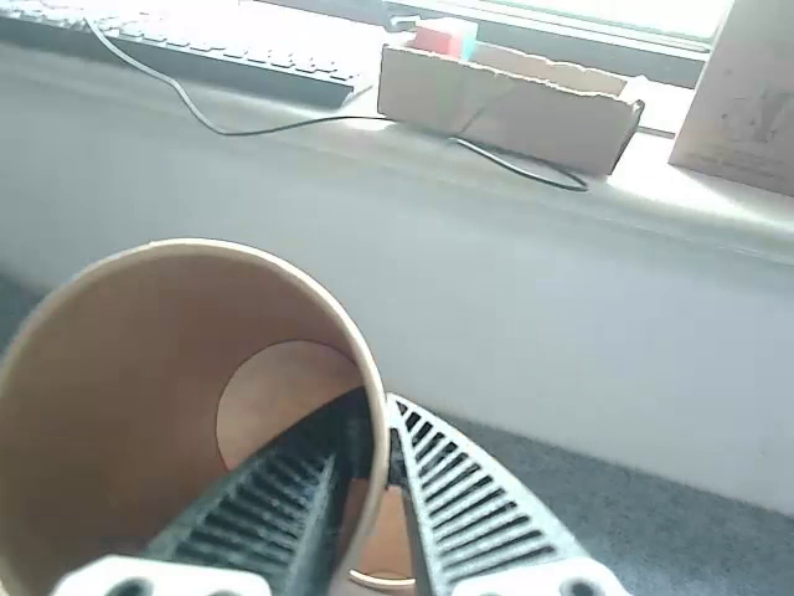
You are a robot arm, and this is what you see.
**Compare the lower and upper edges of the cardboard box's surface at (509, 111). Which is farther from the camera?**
lower

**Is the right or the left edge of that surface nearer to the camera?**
right

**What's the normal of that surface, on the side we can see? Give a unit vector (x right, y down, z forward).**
(-0.40, 0.55, -0.73)

